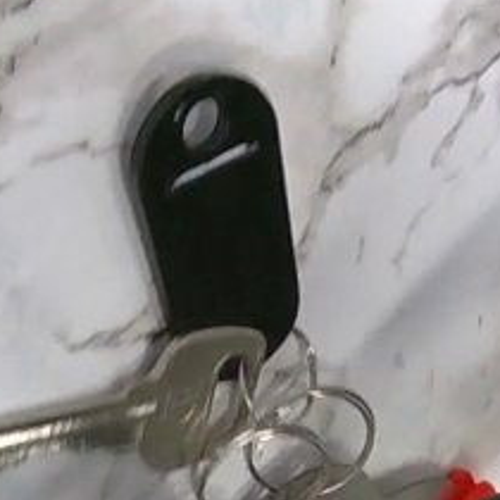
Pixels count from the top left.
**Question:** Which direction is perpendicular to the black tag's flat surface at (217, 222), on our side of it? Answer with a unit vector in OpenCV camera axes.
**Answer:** (0.63, 0.29, -0.72)

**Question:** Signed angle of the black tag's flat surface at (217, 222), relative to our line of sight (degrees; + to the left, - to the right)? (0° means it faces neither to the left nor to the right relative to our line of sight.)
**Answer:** -39

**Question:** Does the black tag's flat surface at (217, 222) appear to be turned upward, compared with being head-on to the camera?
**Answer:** No.

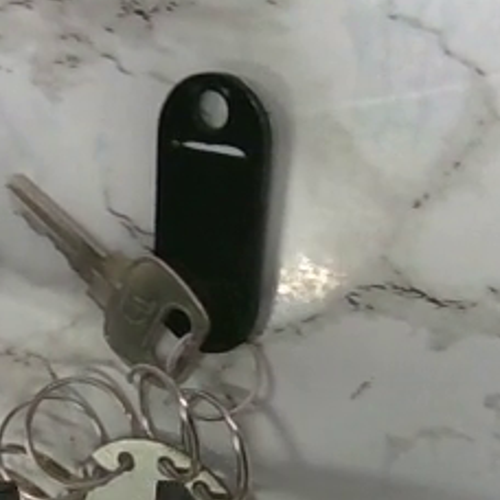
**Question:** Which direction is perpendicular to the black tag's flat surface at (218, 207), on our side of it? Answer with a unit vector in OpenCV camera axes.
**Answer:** (-0.46, 0.20, -0.86)

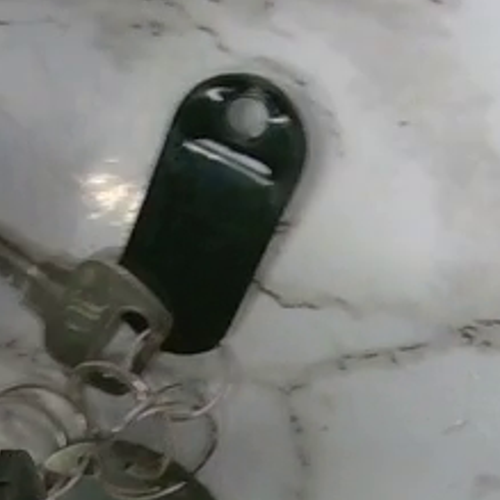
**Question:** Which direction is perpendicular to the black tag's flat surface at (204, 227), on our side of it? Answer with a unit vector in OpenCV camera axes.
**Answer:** (-0.20, 0.30, -0.93)

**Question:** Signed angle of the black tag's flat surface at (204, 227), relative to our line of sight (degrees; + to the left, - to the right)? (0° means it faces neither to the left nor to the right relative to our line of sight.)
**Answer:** 15

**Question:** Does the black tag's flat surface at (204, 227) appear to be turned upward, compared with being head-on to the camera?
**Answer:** No.

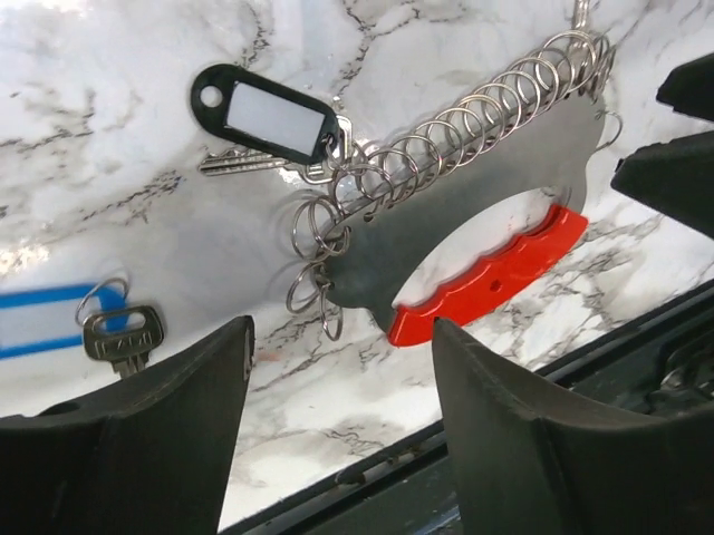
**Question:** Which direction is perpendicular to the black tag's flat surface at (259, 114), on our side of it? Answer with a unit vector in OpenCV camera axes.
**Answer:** (0.42, 0.36, -0.83)

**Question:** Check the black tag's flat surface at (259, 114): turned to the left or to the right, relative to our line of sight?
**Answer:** To the right.

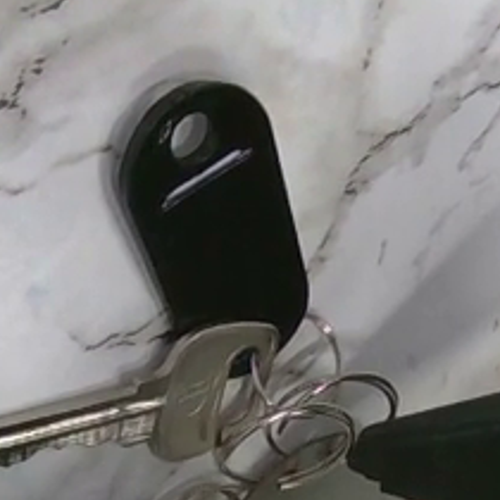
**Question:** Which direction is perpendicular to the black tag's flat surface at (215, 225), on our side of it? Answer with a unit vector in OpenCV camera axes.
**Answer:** (0.61, 0.39, -0.69)

